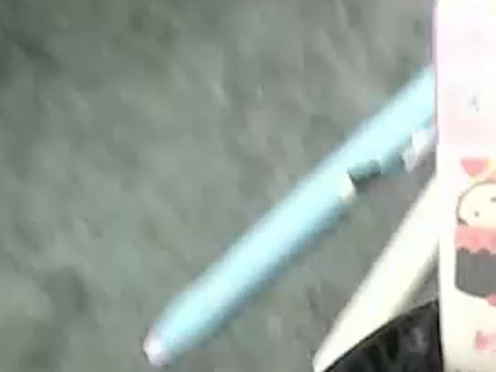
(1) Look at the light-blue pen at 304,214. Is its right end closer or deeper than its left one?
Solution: Closer.
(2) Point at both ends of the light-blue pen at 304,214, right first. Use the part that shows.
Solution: 441,81 and 150,362
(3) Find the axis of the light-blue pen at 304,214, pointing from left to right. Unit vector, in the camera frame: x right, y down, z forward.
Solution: (0.66, -0.69, -0.30)
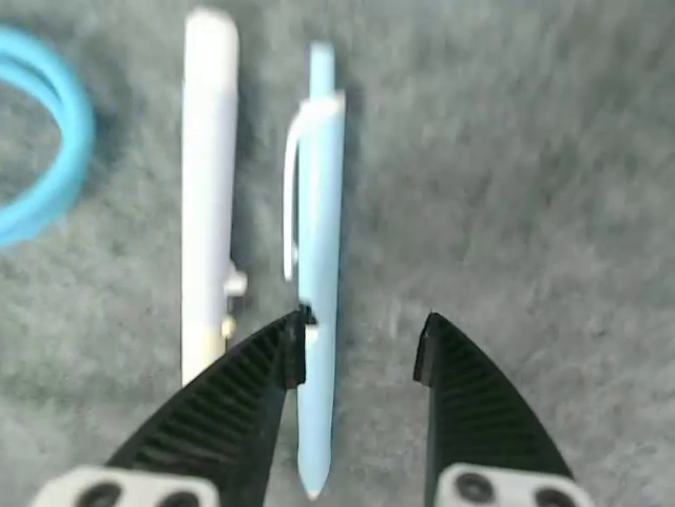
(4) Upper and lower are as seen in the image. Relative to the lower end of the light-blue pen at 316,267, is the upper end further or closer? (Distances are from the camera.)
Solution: Closer.
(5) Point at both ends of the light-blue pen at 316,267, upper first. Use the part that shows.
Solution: 317,42 and 315,498
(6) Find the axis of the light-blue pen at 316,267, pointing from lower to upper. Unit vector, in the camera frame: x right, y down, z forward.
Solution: (0.02, -0.93, -0.36)
